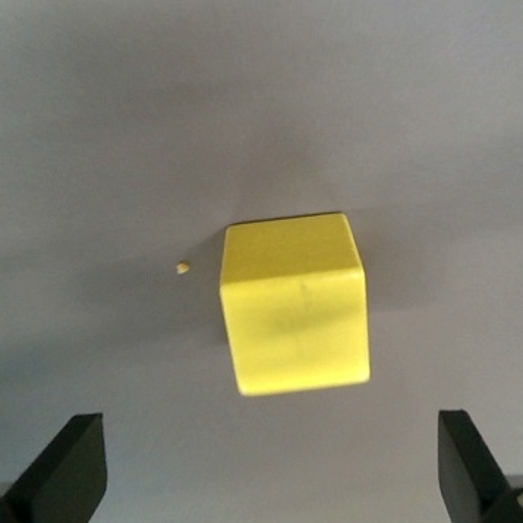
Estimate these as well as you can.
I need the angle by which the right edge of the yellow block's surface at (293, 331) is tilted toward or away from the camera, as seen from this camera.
0°.

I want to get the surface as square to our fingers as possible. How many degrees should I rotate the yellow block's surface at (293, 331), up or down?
Turn it up by 15°.

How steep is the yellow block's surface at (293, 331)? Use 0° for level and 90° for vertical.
4°.

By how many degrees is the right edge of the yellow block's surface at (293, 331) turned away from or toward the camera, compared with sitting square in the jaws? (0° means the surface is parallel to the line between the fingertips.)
Away by 1°.

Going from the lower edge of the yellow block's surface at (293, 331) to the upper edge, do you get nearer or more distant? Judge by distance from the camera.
Nearer.

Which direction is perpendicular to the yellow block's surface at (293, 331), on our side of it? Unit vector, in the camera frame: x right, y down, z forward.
[-0.05, 0.45, -0.89]

